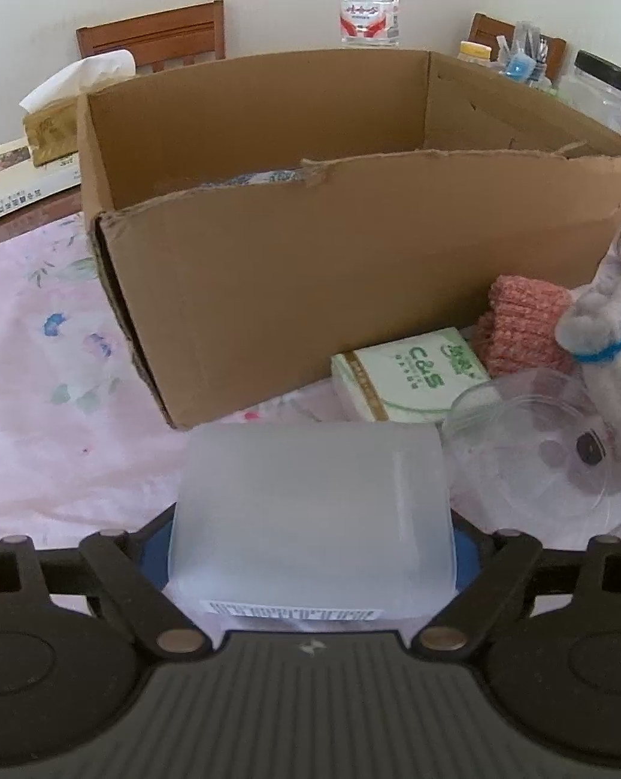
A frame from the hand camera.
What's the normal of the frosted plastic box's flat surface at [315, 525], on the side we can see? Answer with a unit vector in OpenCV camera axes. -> (-0.08, -0.69, -0.72)
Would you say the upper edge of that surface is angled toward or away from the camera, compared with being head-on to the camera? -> Away
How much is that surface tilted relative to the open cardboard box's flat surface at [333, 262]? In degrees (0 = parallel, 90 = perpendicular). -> 80 degrees
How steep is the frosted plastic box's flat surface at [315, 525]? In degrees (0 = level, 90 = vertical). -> 8 degrees
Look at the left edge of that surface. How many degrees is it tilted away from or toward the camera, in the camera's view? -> Away by 5 degrees
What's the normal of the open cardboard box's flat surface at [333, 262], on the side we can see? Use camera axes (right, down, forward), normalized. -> (0.41, 0.75, -0.52)
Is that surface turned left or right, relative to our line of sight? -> Right
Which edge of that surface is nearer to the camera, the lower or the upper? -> Upper
